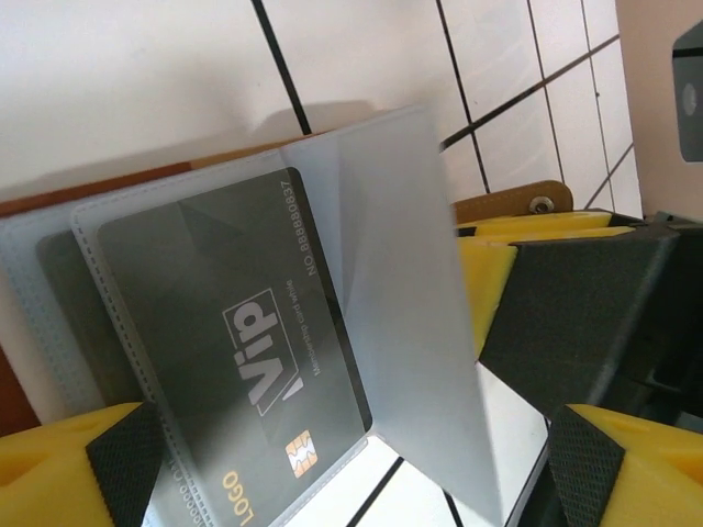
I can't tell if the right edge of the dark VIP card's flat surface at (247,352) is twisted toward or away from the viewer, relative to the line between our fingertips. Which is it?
away
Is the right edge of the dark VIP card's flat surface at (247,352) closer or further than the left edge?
further
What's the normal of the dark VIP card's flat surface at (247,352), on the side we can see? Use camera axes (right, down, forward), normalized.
(0.69, 0.00, -0.72)
